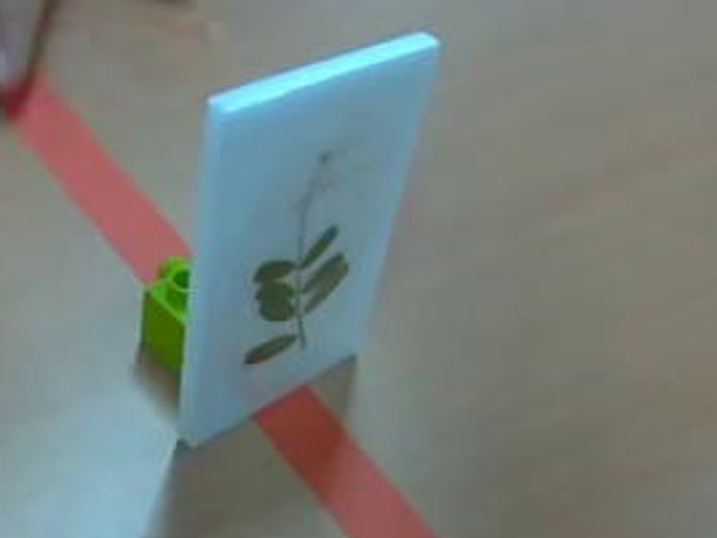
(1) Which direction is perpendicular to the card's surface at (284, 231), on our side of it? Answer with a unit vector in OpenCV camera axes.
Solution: x=0.65, y=0.58, z=-0.49
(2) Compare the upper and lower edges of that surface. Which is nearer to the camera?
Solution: upper
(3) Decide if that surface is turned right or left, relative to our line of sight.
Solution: right
